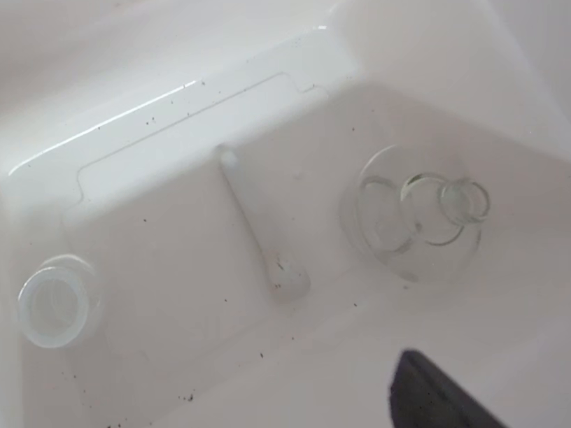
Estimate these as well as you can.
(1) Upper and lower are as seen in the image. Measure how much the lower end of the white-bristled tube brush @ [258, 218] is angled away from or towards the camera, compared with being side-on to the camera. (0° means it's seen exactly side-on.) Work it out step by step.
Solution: Ends: lower [299, 298]; upper [221, 144]
Axis, upper to lower (right, down, forward): x=0.47, y=0.88, z=0.08
Result: 4 degrees away from the camera
